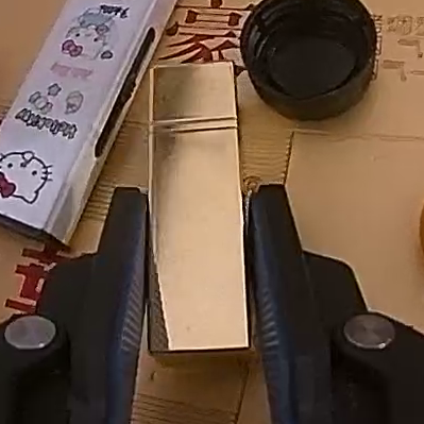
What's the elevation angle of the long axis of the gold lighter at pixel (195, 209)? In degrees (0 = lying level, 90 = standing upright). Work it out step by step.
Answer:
Ends: upper (192, 62); lower (199, 354)
Axis, lower to upper (right, down, forward): (-0.03, -0.95, 0.31)
Up: (-0.20, -0.39, -0.90)
Result: 5°
